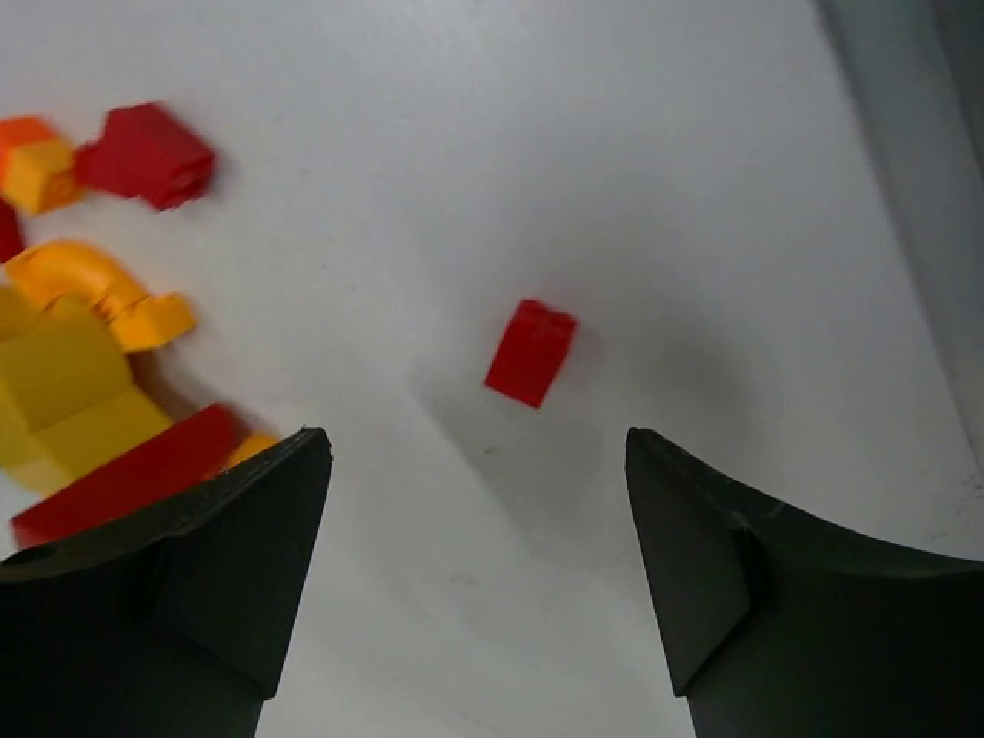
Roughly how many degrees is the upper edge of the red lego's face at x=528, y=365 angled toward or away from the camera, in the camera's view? 17 degrees toward
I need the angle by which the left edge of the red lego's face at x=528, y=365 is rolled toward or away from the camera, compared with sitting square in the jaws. 12 degrees away
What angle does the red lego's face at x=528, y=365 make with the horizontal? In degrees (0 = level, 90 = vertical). 14 degrees
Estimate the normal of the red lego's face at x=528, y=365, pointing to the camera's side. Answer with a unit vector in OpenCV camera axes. x=-0.21, y=0.30, z=-0.93
